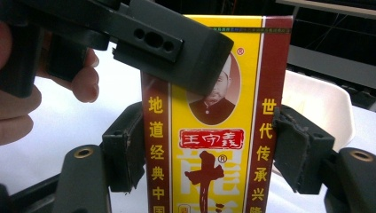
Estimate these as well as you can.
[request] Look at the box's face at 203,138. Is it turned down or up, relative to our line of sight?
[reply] Down
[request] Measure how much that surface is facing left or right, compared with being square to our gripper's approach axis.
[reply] Right by 3°
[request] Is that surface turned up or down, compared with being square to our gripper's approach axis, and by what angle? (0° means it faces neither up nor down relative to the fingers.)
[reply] Up by 5°
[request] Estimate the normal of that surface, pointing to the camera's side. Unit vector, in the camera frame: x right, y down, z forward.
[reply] [0.05, 0.22, -0.97]
